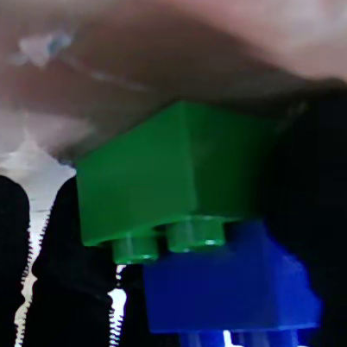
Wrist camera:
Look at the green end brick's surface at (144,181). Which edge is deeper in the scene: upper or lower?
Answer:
upper
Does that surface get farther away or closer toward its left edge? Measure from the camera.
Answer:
farther away
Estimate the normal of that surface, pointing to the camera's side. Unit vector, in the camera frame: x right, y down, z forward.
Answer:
x=-0.66, y=-0.12, z=-0.74
